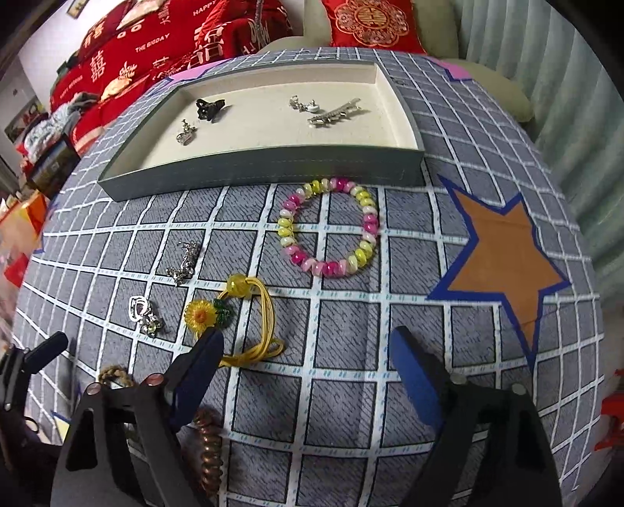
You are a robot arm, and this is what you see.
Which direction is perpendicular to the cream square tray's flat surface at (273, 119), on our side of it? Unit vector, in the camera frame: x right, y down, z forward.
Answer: x=-0.06, y=-0.46, z=-0.88
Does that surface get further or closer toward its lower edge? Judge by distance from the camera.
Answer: closer
